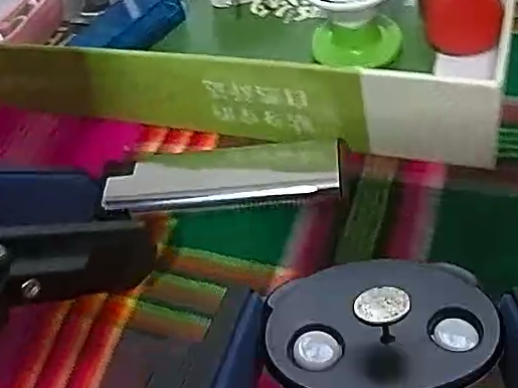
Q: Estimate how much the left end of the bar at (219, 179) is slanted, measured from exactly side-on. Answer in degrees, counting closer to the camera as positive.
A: -13
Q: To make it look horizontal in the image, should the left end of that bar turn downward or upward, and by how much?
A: turn it 7 deg upward
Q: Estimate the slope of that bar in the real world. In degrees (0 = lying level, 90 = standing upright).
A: 2 deg
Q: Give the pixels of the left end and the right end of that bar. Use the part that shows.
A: (100, 192) and (339, 165)
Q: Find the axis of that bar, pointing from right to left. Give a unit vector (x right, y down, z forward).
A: [-0.98, 0.11, 0.15]
